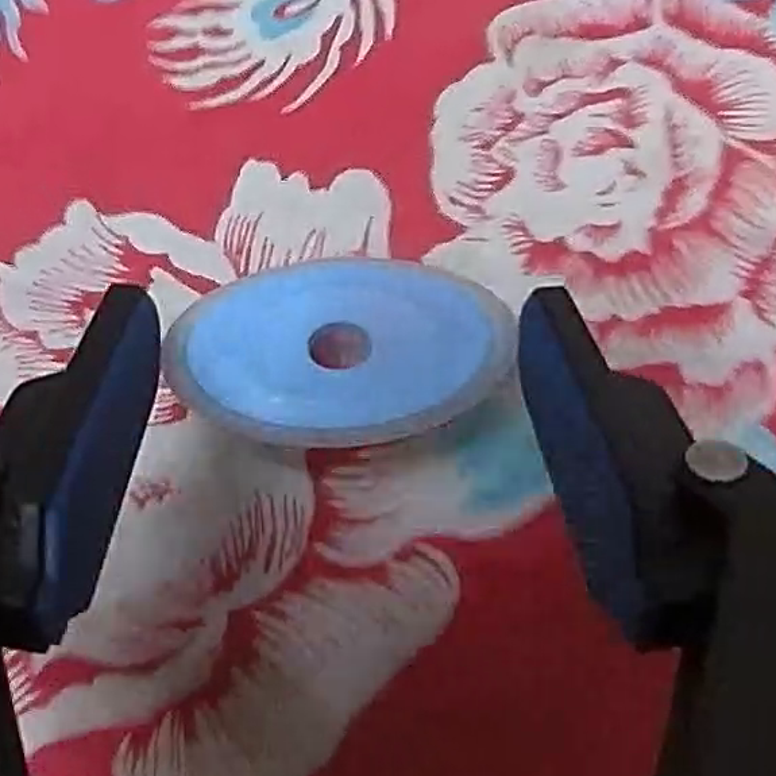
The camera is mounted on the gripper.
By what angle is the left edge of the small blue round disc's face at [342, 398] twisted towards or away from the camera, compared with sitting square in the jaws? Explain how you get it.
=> Normal (right, down, forward): (-0.06, -0.47, -0.88)
Line between the fingertips: (1.00, -0.01, 0.06)
Result: Away from the camera by 6 degrees
